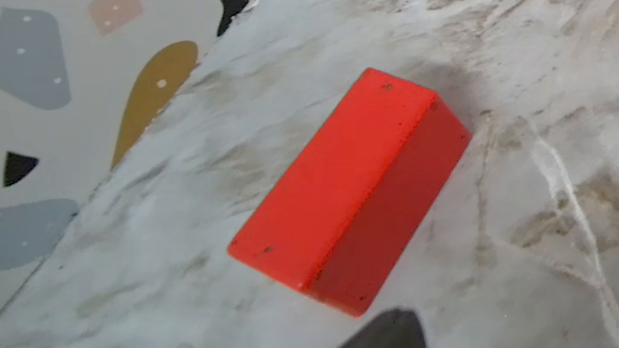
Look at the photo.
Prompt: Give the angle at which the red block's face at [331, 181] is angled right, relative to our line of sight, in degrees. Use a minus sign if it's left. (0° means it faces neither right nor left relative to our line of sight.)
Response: -32

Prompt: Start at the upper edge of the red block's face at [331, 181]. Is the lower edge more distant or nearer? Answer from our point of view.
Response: Nearer

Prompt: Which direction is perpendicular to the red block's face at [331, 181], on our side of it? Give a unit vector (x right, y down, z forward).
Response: (-0.51, -0.40, -0.76)

